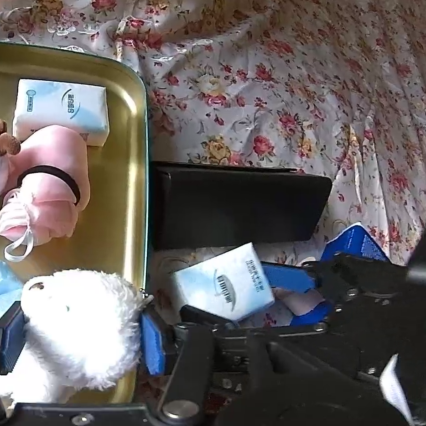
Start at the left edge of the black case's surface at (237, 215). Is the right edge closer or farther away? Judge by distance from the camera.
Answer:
farther away
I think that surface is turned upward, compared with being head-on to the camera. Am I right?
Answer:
nope
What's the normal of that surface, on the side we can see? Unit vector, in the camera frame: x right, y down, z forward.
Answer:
(0.41, 0.52, -0.75)
